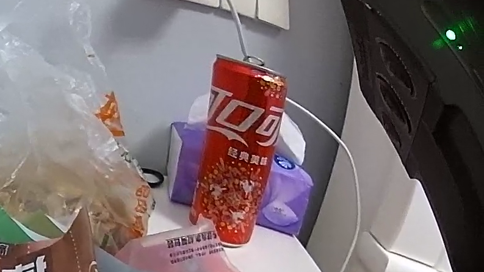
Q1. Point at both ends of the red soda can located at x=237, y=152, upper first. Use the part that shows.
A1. x=249, y=62 and x=215, y=241

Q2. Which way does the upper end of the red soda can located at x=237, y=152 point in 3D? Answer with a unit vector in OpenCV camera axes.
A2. [0.25, -0.95, -0.20]

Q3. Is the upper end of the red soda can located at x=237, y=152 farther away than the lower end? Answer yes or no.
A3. No

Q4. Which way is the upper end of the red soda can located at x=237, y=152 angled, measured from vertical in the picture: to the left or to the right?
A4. To the right

